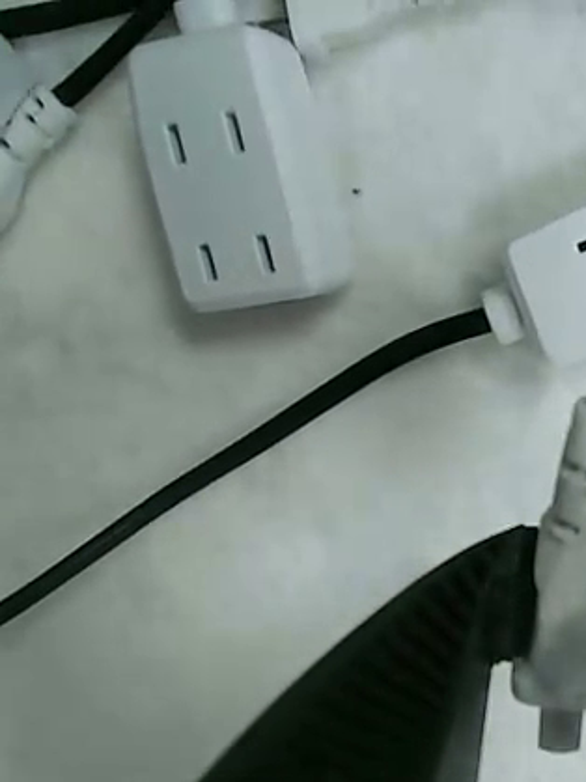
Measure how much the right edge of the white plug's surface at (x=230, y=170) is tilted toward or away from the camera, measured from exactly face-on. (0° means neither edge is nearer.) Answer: Toward the camera by 30°
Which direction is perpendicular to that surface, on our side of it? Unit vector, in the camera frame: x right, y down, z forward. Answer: (-0.45, 0.19, -0.87)
